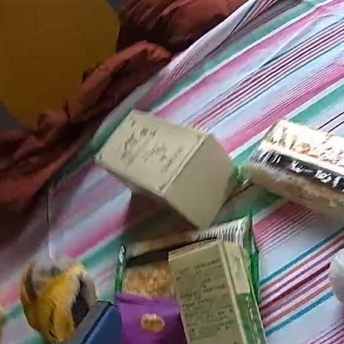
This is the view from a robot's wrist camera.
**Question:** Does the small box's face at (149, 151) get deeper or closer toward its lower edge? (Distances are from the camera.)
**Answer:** closer

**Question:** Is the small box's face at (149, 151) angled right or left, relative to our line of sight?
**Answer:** left

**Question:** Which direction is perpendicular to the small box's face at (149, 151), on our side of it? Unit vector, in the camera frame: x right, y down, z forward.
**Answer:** (-0.56, -0.54, -0.63)

